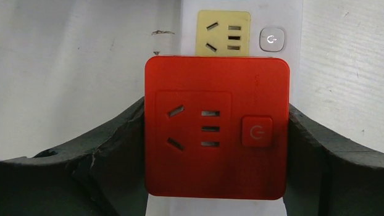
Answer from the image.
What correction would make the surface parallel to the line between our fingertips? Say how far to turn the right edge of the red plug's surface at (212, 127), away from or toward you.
Turn it away from me by 2°
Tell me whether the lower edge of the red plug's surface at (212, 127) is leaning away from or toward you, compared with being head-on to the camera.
Away
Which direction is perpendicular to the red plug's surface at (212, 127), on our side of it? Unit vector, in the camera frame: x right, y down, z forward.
[-0.15, 0.14, -0.98]
